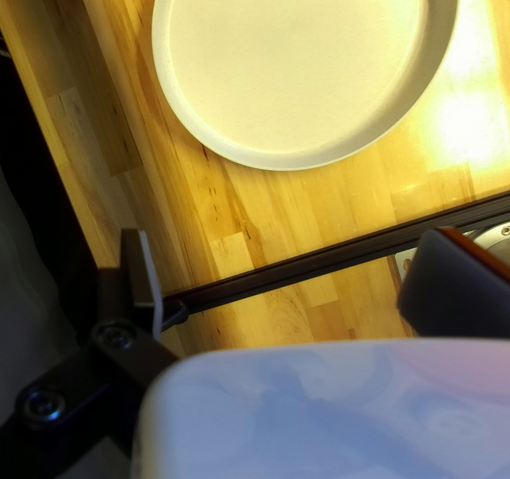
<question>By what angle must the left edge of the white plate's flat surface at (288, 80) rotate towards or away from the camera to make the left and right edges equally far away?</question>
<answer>Turn it 14 deg away from the camera.</answer>
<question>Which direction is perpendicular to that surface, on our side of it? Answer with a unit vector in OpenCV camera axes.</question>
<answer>[0.20, 0.25, -0.95]</answer>
